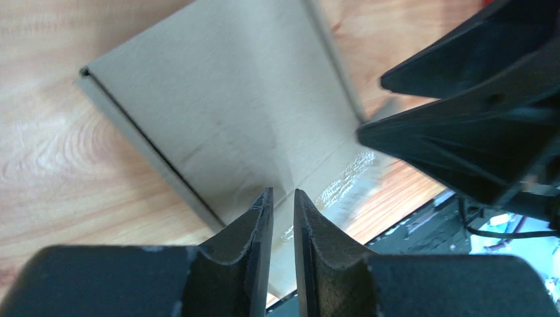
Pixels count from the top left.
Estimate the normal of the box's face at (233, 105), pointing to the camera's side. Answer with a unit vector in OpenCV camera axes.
[0.50, 0.15, -0.85]
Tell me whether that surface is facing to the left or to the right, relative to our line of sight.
To the right
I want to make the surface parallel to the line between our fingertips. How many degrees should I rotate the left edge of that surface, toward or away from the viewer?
Turn it 30 degrees away from the viewer
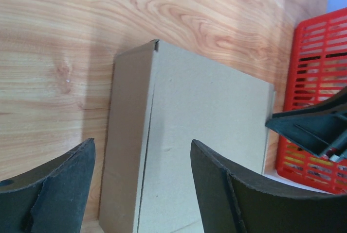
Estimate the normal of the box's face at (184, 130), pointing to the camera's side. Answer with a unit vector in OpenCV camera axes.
[0.72, 0.10, -0.68]
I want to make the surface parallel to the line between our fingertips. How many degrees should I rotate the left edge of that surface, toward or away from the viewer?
Turn it 38 degrees away from the viewer
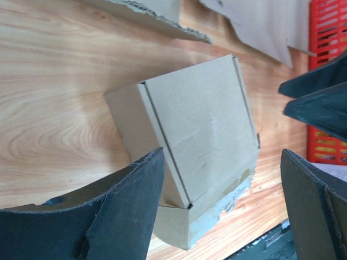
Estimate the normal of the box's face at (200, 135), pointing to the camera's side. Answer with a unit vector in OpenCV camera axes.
[0.59, -0.02, -0.81]
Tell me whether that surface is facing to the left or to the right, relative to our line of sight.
To the right
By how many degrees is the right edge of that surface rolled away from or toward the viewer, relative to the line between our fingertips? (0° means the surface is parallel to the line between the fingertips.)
47 degrees away from the viewer
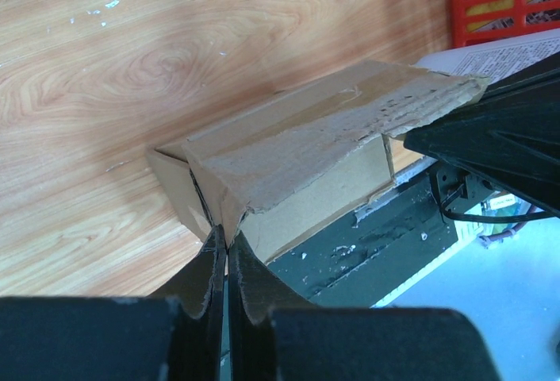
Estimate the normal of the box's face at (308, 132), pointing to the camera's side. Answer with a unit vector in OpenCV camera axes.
[-0.18, -0.79, -0.59]
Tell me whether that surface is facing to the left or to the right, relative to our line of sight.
To the left
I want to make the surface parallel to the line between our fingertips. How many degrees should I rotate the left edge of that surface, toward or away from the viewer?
Turn it 16 degrees toward the viewer
